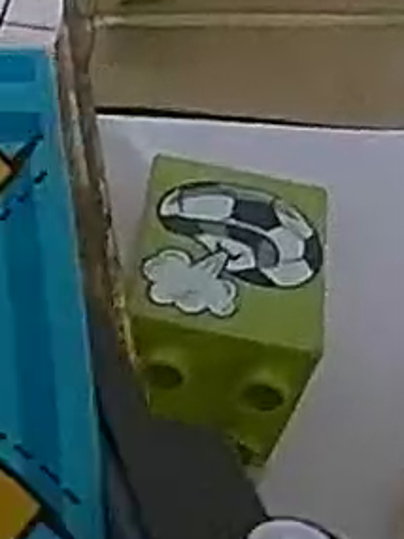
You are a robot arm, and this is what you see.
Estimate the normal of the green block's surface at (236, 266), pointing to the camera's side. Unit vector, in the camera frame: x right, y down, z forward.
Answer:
[0.23, -0.67, -0.70]
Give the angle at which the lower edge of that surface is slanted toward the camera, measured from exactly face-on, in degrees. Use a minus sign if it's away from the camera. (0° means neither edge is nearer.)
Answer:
44
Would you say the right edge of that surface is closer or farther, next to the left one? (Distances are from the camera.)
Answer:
Farther.
